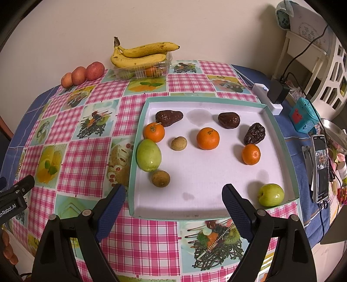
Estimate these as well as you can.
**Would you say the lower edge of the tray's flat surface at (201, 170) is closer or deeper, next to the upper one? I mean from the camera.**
closer

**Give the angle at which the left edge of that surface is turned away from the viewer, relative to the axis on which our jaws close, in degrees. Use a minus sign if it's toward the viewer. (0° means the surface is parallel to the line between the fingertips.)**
1

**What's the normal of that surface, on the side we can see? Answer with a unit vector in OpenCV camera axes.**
x=-0.01, y=-0.55, z=-0.84

